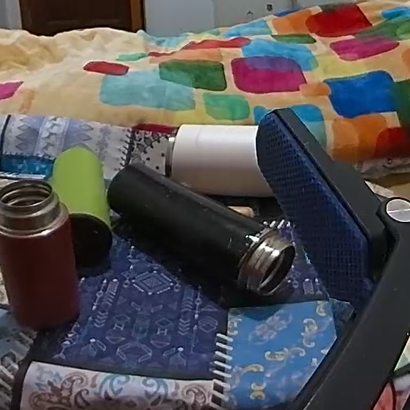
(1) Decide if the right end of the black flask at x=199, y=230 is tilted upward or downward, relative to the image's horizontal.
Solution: Downward
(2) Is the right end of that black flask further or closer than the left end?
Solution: Closer
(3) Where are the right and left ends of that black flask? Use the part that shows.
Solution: x=285, y=279 and x=114, y=177
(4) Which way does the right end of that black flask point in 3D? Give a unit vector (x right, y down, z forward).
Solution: [0.72, 0.42, -0.55]
